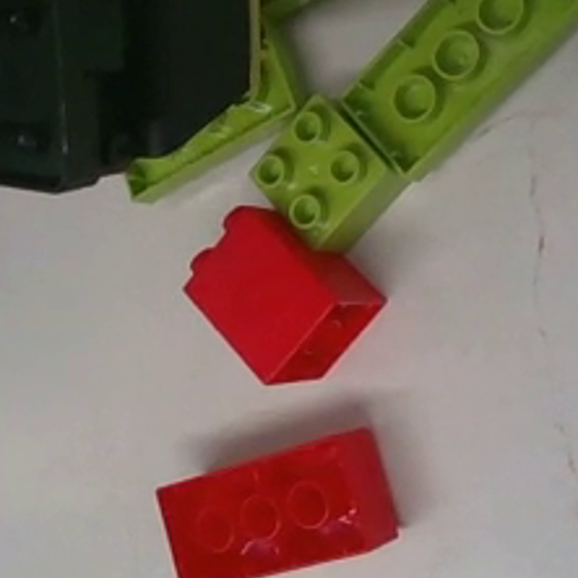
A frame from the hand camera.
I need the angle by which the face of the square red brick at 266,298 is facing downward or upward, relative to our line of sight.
1 degree up
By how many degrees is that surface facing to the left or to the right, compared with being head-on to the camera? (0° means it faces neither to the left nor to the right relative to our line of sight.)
32 degrees left
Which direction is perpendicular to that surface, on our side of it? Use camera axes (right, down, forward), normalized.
x=-0.51, y=-0.02, z=-0.86
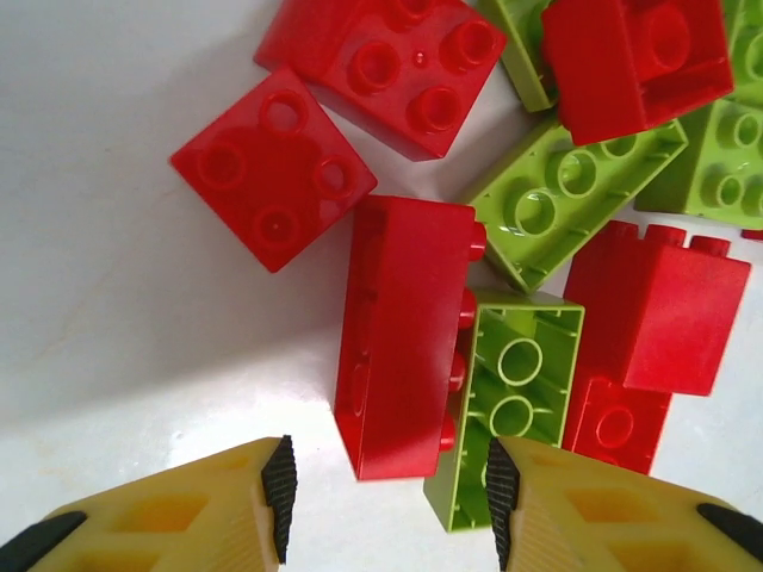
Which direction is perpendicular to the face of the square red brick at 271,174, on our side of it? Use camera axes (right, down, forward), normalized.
x=0.26, y=0.24, z=-0.94
